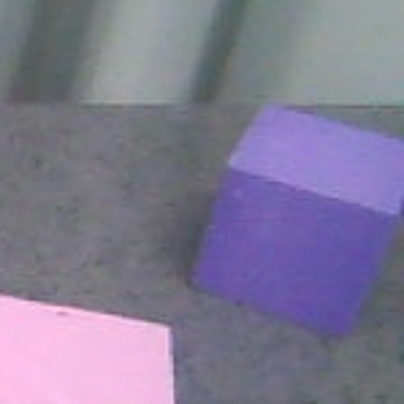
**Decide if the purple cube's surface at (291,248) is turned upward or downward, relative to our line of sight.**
down

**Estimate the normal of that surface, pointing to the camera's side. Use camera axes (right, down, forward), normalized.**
(-0.25, 0.45, -0.86)

